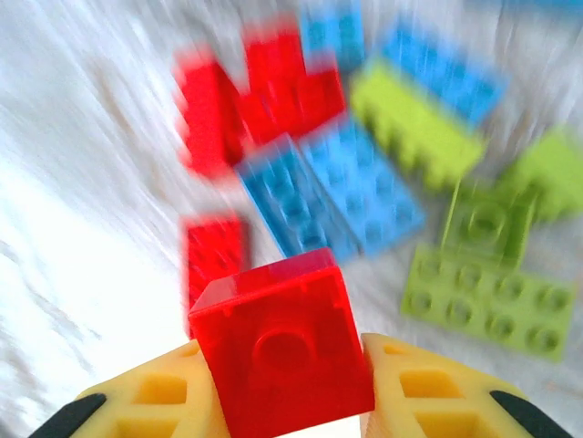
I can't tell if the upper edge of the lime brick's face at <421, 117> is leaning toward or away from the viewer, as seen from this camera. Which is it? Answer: away
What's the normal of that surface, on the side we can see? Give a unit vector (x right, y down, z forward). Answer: x=-0.24, y=-0.16, z=-0.96
